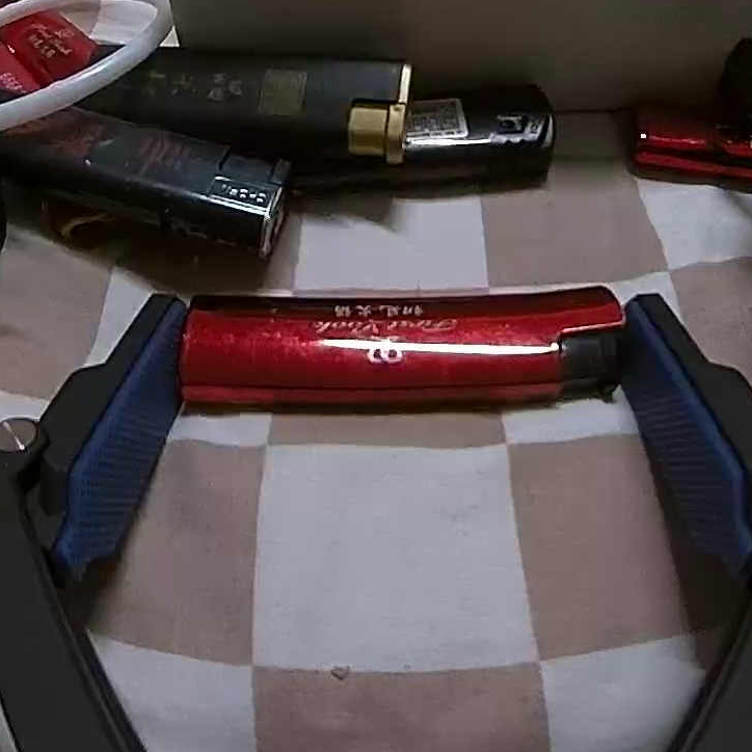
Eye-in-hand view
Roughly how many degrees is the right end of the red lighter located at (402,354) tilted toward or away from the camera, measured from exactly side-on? 3 degrees away from the camera
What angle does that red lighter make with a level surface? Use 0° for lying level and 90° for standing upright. 0 degrees
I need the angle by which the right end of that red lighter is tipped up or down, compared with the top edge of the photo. 1 degree up
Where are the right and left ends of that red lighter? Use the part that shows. (624,343) and (180,347)
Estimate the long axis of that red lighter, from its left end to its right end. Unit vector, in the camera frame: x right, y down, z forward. x=1.00, y=0.00, z=0.00
